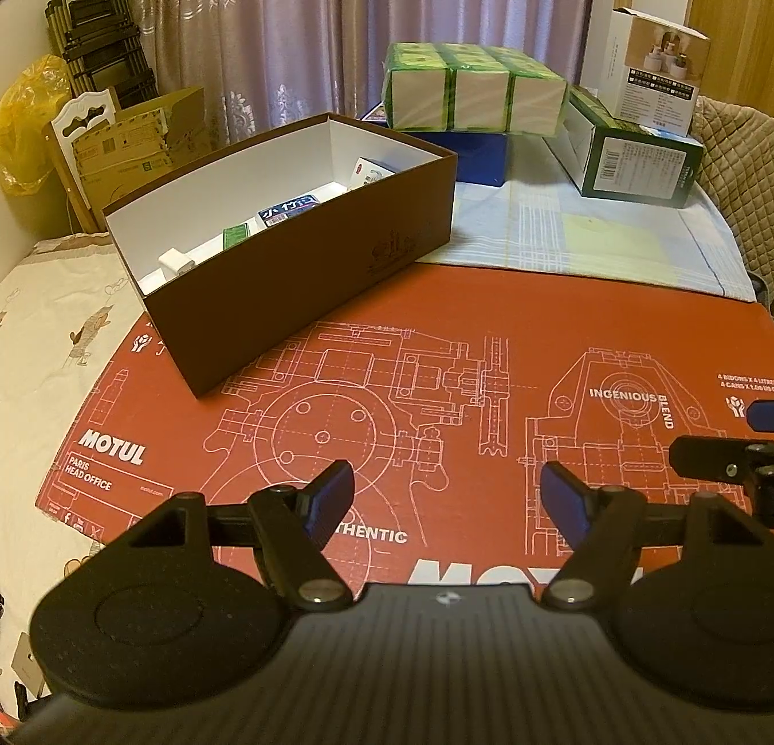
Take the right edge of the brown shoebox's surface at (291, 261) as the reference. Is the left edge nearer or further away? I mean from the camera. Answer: Nearer.
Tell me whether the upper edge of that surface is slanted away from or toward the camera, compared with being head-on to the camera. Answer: Toward the camera.
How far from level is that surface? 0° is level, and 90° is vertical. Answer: 90°.
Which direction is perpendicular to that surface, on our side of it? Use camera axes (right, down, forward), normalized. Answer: x=0.67, y=0.55, z=-0.50
